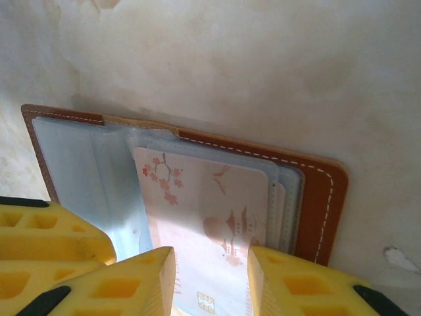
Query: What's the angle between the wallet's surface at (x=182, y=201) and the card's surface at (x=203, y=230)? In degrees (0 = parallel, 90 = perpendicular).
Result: 1 degree
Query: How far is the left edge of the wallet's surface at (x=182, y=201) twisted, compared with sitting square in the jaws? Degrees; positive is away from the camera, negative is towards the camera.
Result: 29
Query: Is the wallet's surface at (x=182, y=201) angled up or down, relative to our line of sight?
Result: Down
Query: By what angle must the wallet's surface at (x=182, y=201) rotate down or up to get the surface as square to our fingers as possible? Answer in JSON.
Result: {"turn": "none", "degrees": 0}
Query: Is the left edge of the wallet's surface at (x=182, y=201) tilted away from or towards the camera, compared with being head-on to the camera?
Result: Away
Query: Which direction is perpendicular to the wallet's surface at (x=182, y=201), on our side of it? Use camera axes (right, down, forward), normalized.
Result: (-0.48, 0.38, -0.79)
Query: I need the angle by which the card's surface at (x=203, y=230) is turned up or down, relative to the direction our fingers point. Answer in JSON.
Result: {"direction": "down", "degrees": 2}
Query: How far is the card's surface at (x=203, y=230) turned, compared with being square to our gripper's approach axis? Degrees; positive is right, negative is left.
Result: -29
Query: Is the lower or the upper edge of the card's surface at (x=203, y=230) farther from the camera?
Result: Lower
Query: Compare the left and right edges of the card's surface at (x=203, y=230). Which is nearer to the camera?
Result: Right
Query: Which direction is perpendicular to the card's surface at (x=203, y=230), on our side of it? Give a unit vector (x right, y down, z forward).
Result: (-0.48, 0.40, -0.78)
